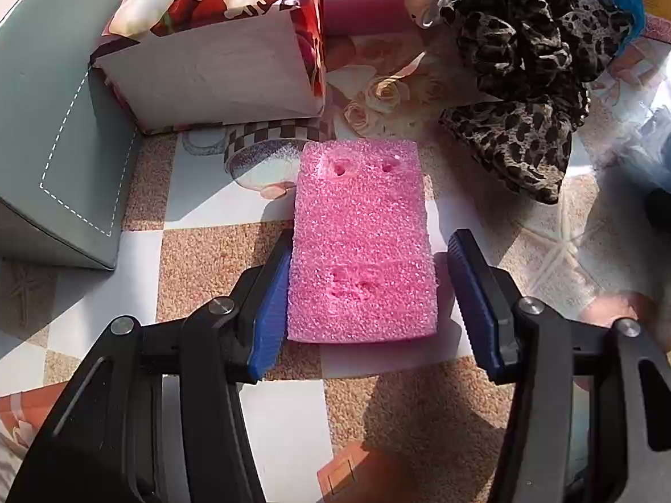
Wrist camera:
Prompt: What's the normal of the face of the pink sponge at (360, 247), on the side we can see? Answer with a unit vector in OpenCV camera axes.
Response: (-0.08, -0.29, -0.95)

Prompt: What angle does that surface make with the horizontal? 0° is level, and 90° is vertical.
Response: 2 deg

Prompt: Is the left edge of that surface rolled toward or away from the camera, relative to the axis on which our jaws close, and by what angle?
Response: toward the camera by 1 deg

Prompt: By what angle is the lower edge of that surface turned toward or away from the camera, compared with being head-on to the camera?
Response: toward the camera by 17 deg

